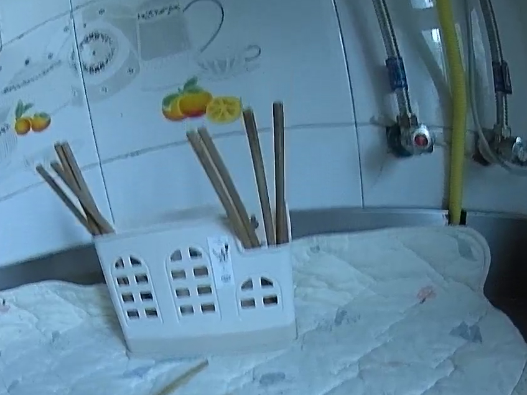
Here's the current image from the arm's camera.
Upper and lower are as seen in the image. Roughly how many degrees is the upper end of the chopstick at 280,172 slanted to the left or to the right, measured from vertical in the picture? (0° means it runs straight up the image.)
to the left by 2°
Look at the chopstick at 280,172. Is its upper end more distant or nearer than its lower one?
nearer
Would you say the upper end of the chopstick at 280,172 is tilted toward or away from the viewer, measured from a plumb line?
toward the viewer
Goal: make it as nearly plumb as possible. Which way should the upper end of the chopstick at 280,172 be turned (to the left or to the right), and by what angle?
turn it to the left by 6°
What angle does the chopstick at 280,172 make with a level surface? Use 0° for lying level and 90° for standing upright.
66°
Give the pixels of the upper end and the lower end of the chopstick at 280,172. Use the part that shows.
277,101 and 281,243
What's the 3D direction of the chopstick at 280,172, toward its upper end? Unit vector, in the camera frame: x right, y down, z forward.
(-0.04, -0.85, -0.53)
